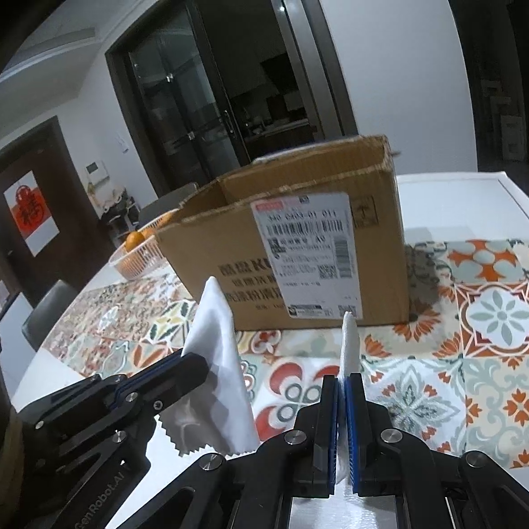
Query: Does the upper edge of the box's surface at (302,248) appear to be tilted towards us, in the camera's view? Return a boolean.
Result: true
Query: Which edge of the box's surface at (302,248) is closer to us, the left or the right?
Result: right
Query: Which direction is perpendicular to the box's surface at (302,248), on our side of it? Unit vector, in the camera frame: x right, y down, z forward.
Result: x=-0.33, y=0.61, z=-0.72
